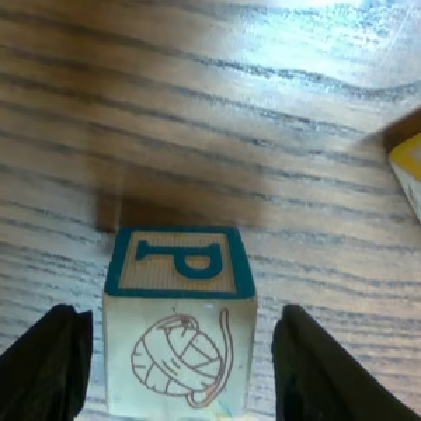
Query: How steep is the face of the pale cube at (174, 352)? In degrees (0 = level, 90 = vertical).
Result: 5°
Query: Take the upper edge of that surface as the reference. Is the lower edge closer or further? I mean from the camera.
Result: further
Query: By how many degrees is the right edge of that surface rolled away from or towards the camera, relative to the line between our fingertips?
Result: towards by 3°
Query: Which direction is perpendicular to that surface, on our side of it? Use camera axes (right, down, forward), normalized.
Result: x=0.04, y=0.34, z=-0.94
